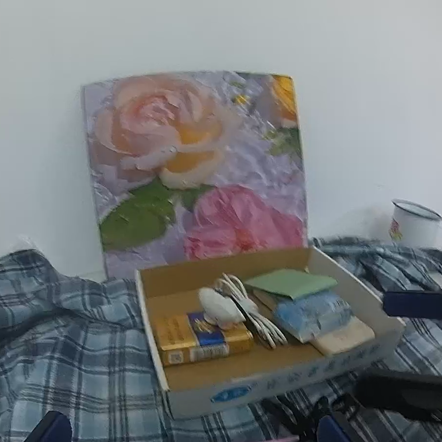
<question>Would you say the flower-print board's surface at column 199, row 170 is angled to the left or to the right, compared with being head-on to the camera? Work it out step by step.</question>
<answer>Normal (right, down, forward): (0.24, 0.05, -0.97)
Result: Right</answer>
